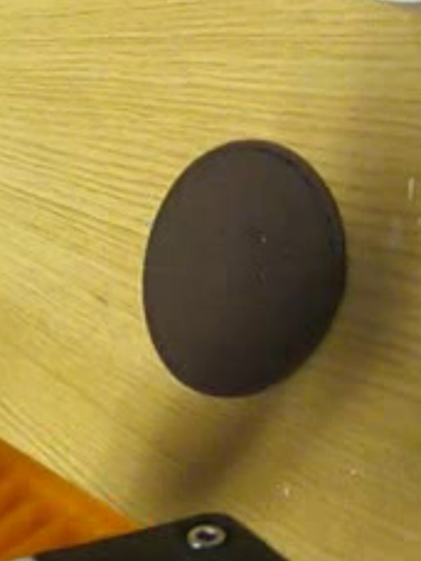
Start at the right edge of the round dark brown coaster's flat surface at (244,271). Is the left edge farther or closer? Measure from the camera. farther
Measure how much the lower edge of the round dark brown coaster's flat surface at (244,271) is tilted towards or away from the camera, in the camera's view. 1 degree away
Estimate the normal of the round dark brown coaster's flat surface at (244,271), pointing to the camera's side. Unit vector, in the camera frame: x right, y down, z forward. [-0.59, 0.02, -0.81]
